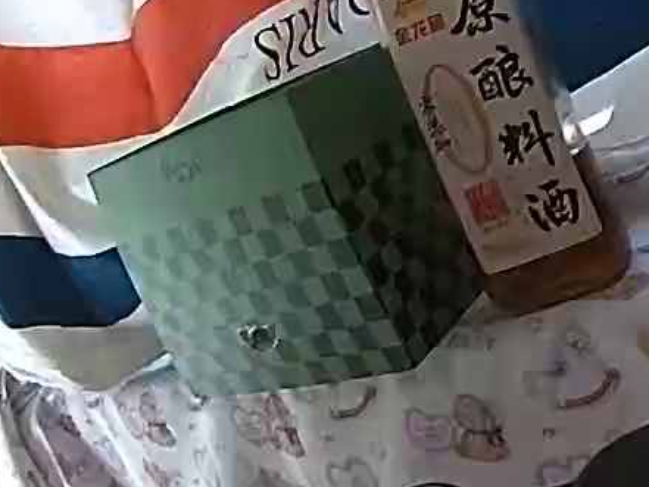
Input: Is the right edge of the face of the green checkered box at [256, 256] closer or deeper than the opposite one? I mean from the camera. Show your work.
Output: Normal (right, down, forward): (-0.56, 0.43, -0.71)
Result: closer
